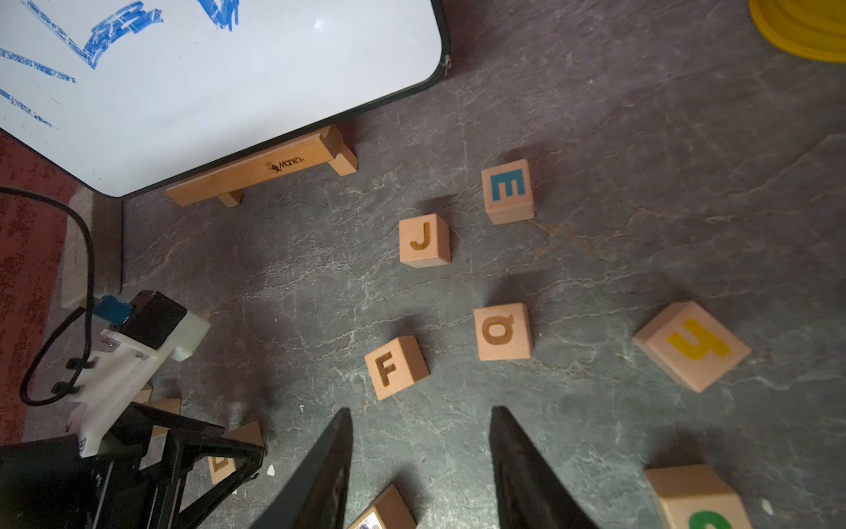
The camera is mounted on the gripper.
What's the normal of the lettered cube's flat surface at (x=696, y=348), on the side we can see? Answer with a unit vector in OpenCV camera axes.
x=-0.37, y=-0.14, z=-0.92
